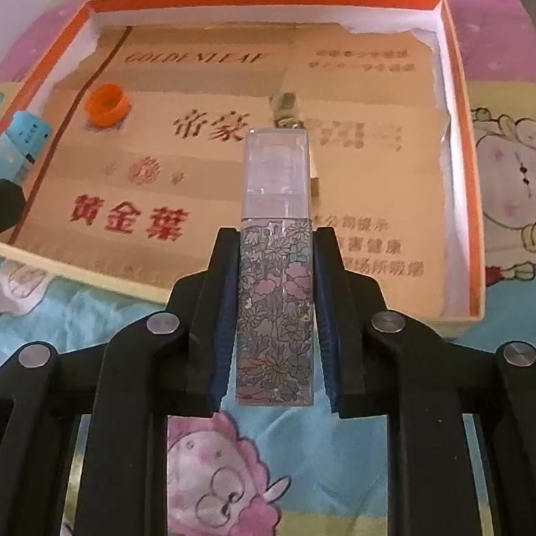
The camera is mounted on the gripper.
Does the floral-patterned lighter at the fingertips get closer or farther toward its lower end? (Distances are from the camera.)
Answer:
closer
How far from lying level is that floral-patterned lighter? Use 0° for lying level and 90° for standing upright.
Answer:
9°
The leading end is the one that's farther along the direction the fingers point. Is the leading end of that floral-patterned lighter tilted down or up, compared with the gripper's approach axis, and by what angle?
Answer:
up by 43°
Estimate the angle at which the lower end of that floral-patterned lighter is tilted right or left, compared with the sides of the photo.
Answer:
0°
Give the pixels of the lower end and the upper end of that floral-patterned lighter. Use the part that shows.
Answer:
<276, 408> and <276, 127>
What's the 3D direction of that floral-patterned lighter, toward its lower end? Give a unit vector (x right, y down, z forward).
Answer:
(-0.01, 0.97, -0.23)
